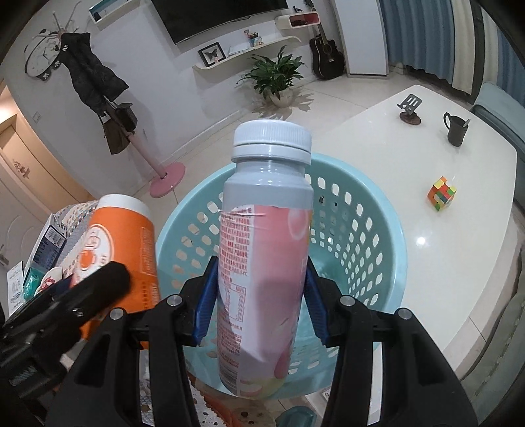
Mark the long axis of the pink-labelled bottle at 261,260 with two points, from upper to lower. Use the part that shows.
272,119 and 248,399
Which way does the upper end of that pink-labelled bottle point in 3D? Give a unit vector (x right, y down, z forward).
(0.08, -1.00, 0.00)
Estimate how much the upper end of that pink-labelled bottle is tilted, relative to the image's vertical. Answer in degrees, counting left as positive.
-5
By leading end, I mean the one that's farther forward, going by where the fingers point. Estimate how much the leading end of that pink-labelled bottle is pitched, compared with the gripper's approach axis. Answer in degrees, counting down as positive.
-75
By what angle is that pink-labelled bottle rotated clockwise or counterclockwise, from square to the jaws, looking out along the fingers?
5 degrees clockwise
